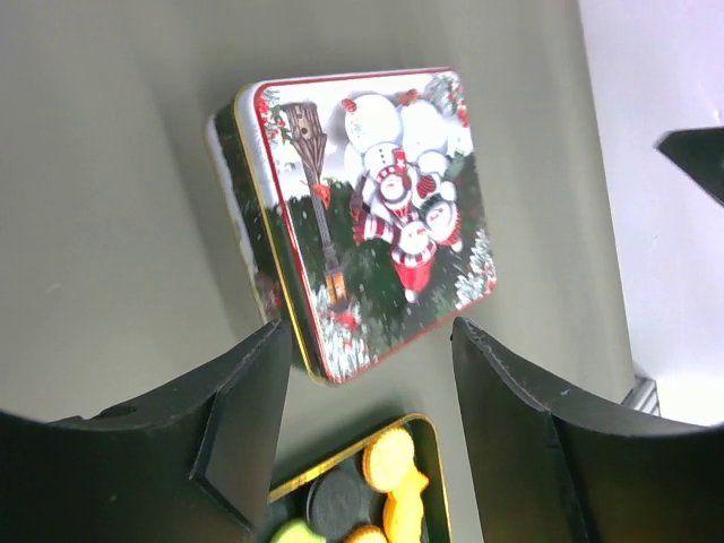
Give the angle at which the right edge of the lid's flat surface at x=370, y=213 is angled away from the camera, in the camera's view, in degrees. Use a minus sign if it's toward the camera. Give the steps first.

Normal (right, down, forward): [0.61, 0.04, -0.79]
Result: 39

